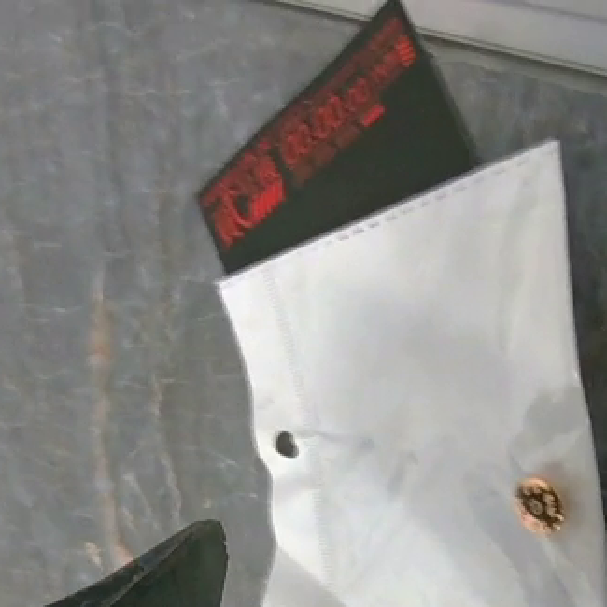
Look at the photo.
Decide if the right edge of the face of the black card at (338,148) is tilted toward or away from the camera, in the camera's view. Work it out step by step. Normal (right, down, forward): [-0.70, -0.02, -0.72]
Result: Toward.
